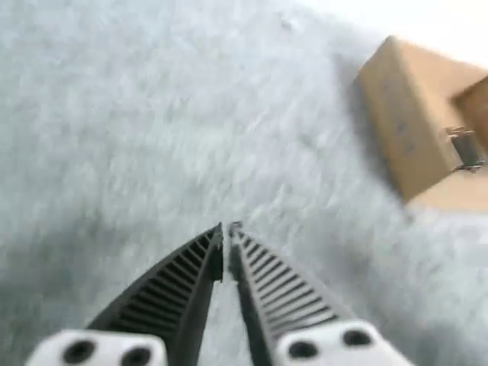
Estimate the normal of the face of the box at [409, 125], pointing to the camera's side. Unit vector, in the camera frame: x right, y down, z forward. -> [-0.94, -0.12, -0.33]
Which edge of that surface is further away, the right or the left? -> the left edge
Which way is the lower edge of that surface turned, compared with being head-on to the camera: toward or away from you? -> toward me
